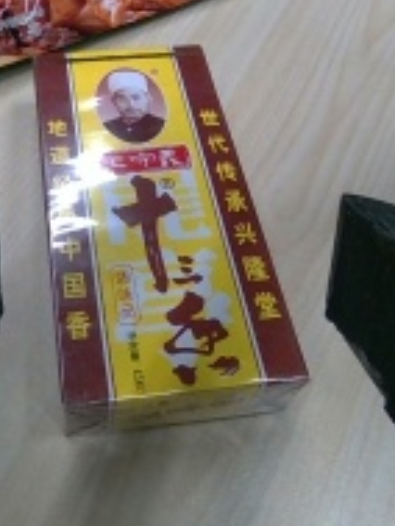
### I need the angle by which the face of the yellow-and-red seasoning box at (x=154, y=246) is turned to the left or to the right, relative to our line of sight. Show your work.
Normal (right, down, forward): (0.15, -0.50, -0.85)
Result: 6 degrees to the right

